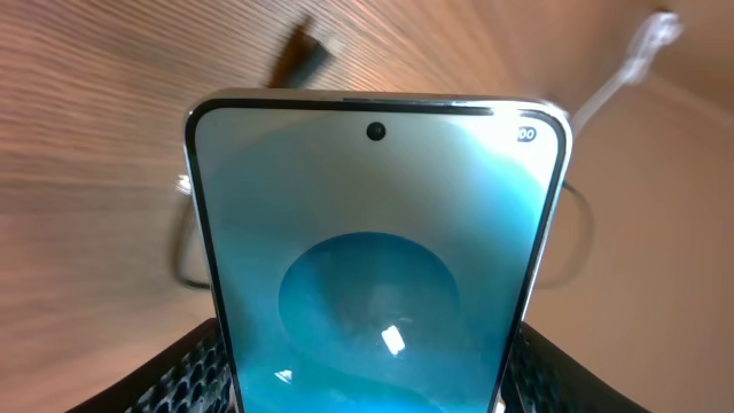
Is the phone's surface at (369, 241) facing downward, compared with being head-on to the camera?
yes

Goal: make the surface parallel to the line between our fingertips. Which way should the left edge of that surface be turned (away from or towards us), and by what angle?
turn it 1° towards us

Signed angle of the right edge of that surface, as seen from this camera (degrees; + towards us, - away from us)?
1

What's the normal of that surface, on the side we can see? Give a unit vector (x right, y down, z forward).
[-0.02, 0.40, -0.92]

